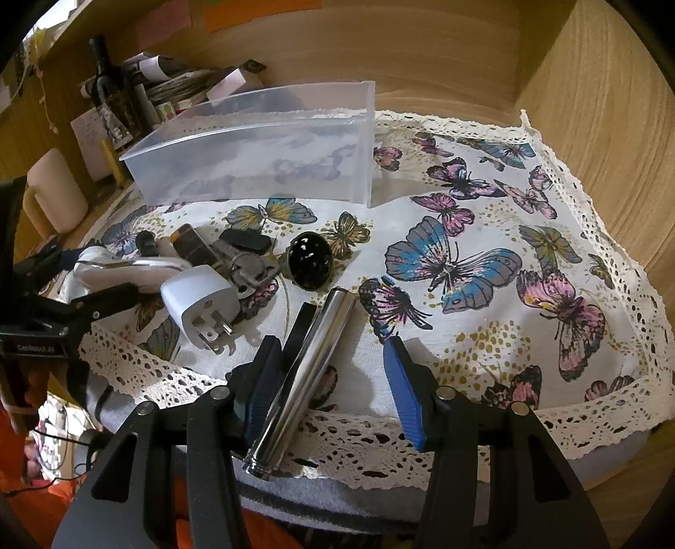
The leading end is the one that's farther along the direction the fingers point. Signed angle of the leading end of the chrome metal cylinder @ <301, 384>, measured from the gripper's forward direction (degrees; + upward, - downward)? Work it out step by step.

Ends: upper <344, 289>; lower <257, 477>
Axis, lower to upper (right, down, forward): x=0.35, y=-0.73, z=0.59
Fingers: x=-0.03, y=-0.23, z=0.97
Result: 38

